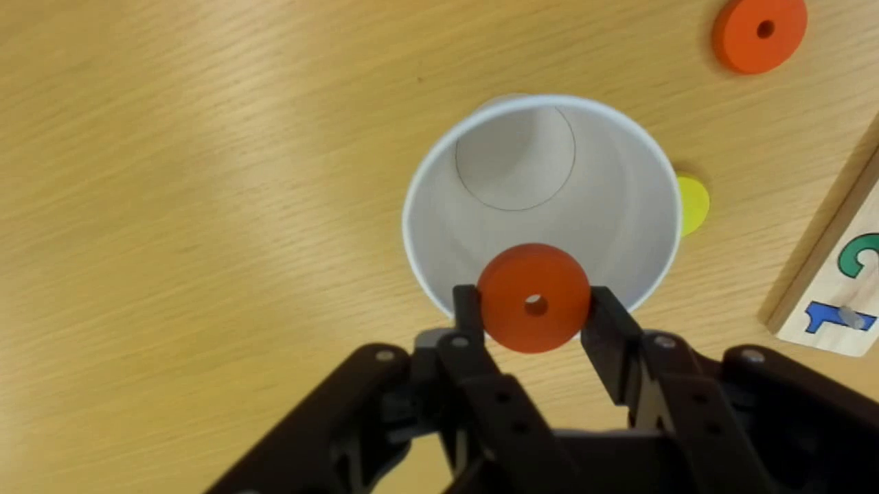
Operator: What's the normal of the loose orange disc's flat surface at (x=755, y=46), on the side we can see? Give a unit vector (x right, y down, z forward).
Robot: [-0.05, 0.41, -0.91]
